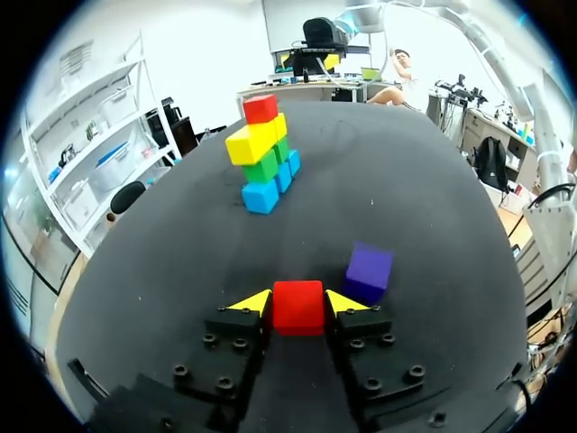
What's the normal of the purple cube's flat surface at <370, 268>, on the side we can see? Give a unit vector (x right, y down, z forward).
(-0.14, -0.72, -0.68)
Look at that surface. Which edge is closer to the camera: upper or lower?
Lower.
